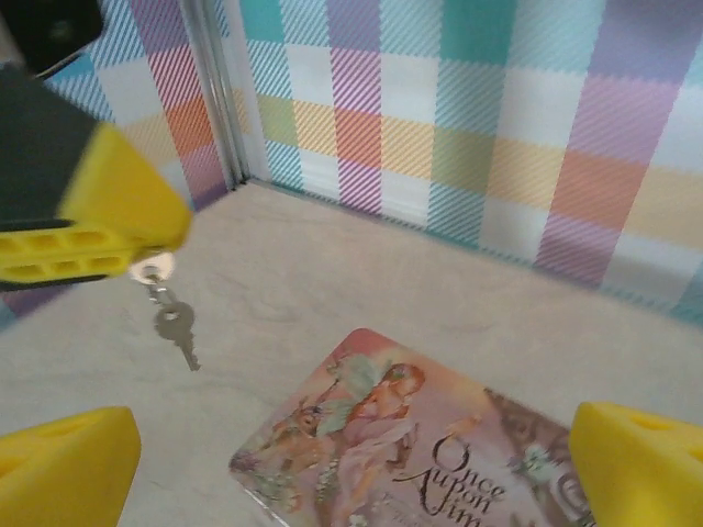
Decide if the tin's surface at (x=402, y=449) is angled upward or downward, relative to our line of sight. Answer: up
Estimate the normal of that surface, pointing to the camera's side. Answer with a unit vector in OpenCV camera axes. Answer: x=-0.05, y=-0.77, z=-0.64
